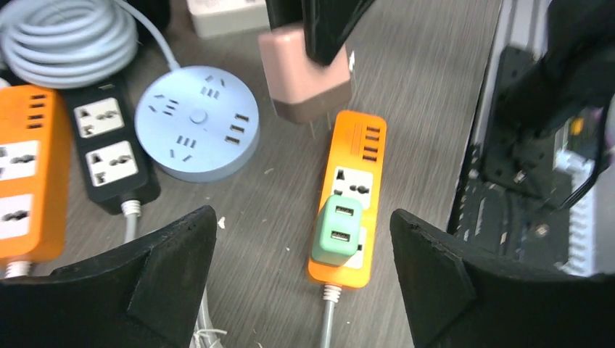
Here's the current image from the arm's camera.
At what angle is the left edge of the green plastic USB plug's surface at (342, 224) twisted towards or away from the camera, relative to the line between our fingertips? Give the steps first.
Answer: Normal (right, down, forward): x=0.11, y=-0.42, z=-0.90
Line between the fingertips: x=1.00, y=0.00, z=0.00
Result: 6 degrees towards
